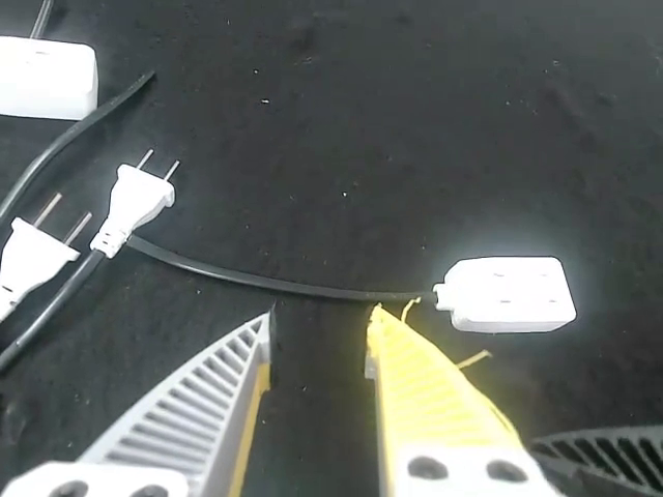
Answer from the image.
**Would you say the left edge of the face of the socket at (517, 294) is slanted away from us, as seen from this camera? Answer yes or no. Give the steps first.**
Normal (right, down, forward): [0.08, -0.37, -0.92]
Result: No.

